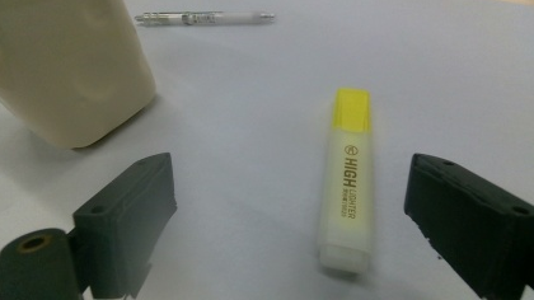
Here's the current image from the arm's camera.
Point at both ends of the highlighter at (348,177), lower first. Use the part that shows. (345,272) and (351,88)
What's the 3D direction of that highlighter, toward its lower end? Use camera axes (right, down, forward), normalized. x=-0.21, y=0.76, z=-0.61
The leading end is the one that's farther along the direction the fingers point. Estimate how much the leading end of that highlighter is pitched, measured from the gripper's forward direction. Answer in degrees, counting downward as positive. -34
